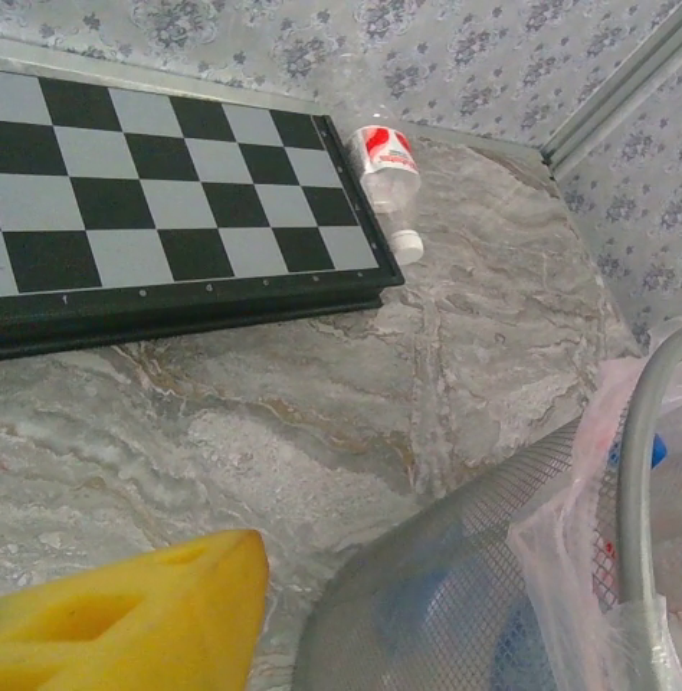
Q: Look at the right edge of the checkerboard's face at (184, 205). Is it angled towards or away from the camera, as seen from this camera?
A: Away from the camera
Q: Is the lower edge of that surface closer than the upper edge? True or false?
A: True
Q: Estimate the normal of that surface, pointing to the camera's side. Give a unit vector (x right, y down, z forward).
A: (0.41, -0.45, -0.79)
